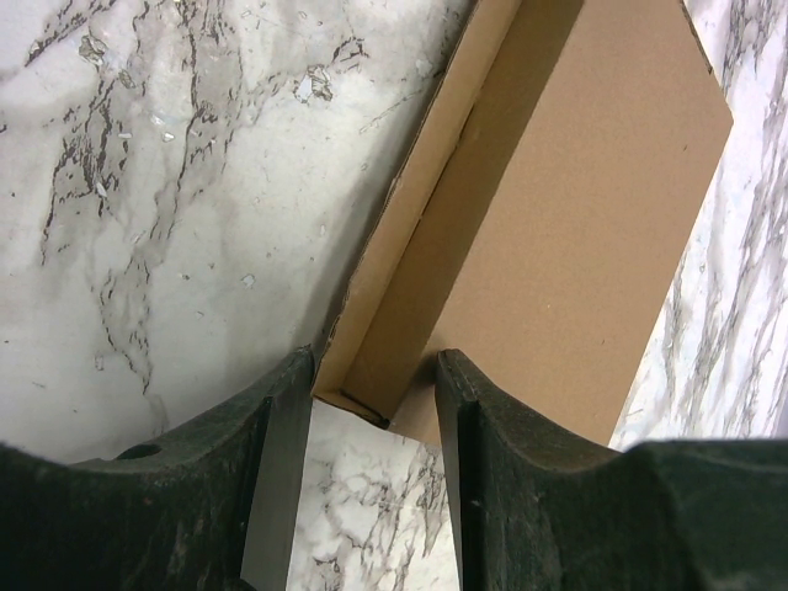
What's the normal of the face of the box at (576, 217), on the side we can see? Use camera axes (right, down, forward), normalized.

x=0.57, y=0.19, z=-0.80

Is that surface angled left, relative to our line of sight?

No.

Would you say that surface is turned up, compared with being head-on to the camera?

No.

